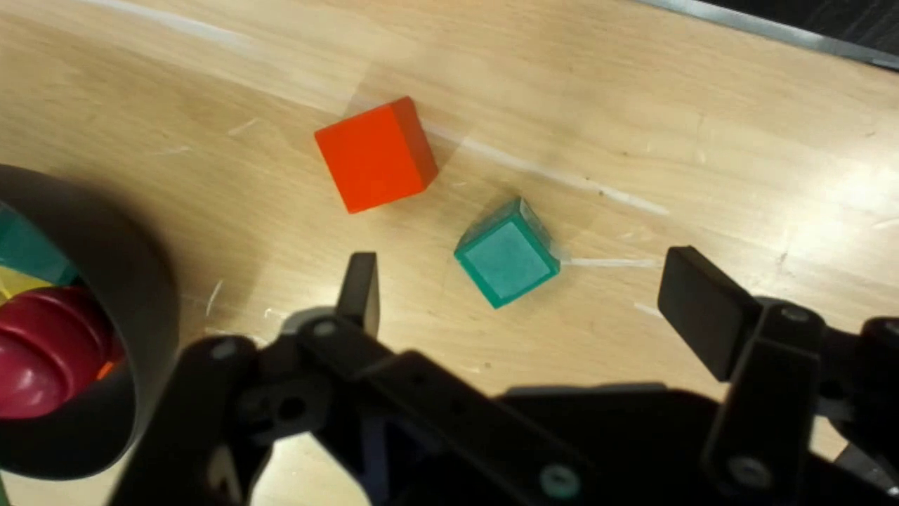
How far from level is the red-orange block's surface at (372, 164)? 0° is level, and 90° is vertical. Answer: 5 degrees
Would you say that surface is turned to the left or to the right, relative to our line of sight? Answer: left
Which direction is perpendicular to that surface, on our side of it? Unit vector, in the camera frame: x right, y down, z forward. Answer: (-0.17, 0.34, -0.93)
